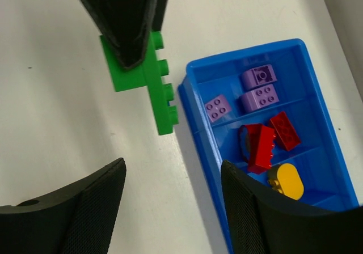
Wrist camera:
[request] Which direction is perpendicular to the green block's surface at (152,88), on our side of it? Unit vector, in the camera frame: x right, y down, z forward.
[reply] (0.03, 0.29, -0.96)
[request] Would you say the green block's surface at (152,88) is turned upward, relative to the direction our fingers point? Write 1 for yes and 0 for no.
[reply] 1
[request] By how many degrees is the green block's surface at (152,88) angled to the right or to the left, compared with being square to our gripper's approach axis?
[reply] right by 2°
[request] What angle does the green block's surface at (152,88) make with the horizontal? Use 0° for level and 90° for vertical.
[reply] 27°
